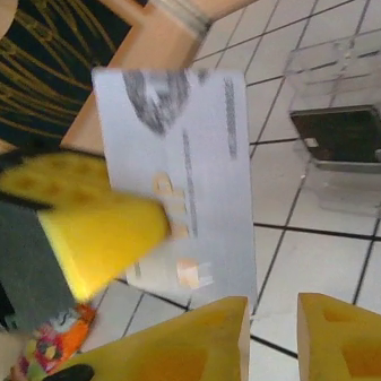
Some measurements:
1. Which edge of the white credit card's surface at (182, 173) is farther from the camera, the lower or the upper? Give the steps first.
Normal (right, down, forward): [-0.44, 0.40, -0.80]
Result: lower
